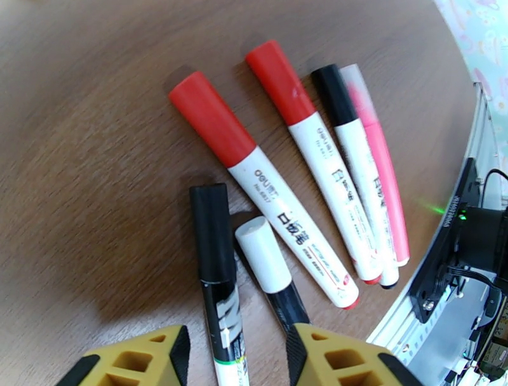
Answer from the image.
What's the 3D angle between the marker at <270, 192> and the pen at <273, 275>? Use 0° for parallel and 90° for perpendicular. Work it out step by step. Ends: lower <351, 308>; upper <183, 80>
Axis, upper to lower (right, down, forward): (0.58, 0.75, 0.32)
Other ends: upper <249, 220>; lower <296, 328>
Other axis, lower to upper: (-0.38, -0.90, -0.23)
Result: 15 degrees.
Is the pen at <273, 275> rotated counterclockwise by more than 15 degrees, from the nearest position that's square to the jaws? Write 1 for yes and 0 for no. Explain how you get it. Ends: upper <249, 220>; lower <296, 328>
Axis, lower to upper (right, down, forward): (-0.38, -0.90, -0.23)
Fingers: (-0.05, -0.43, 0.90)
Result: 1
